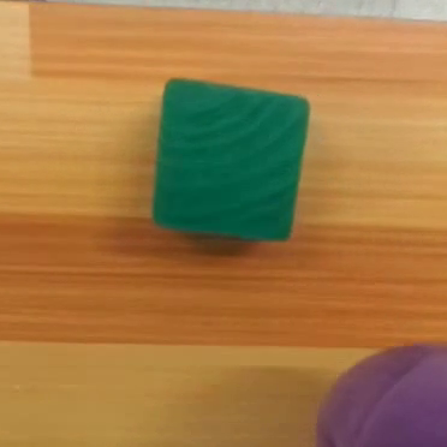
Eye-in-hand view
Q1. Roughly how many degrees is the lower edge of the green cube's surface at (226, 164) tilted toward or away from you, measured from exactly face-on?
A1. away by 6 degrees

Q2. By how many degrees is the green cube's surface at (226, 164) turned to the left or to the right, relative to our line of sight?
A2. right by 2 degrees

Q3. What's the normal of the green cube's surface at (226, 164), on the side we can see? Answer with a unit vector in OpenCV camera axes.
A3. x=0.03, y=0.17, z=-0.99

